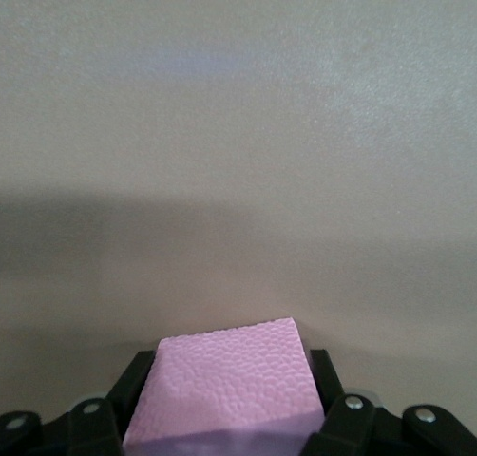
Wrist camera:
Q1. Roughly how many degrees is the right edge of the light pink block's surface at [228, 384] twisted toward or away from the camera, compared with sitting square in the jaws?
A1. toward by 3°

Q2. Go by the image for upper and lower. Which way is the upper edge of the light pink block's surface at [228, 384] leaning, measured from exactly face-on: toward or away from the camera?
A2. away

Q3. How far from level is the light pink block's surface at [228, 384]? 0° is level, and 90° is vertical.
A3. 81°

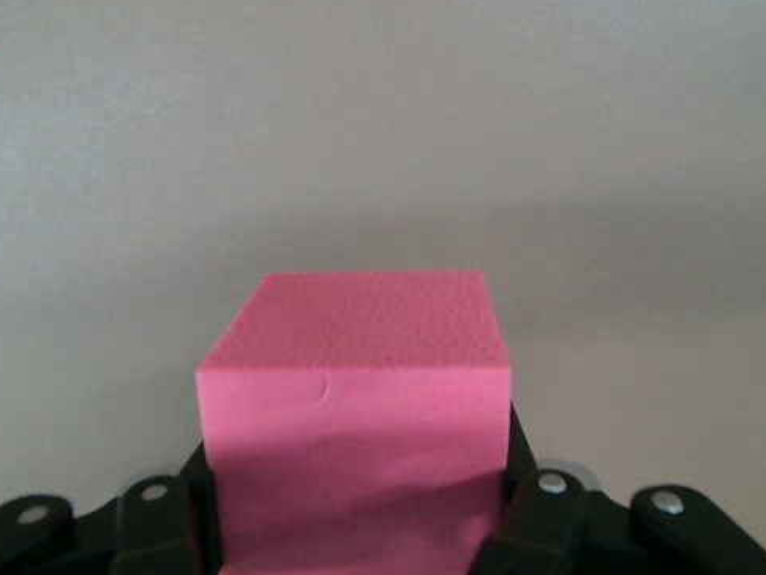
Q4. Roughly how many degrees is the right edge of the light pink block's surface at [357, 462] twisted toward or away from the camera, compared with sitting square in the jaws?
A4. toward by 2°

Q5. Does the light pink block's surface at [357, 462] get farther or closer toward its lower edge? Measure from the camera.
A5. farther

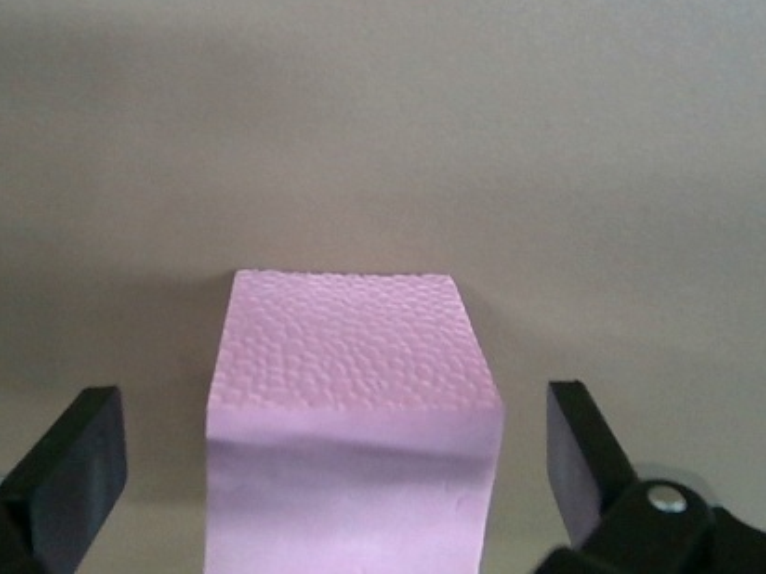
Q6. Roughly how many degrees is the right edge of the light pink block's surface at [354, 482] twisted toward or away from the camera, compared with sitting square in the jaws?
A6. away by 5°

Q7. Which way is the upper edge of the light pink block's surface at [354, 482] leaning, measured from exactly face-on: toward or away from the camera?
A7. toward

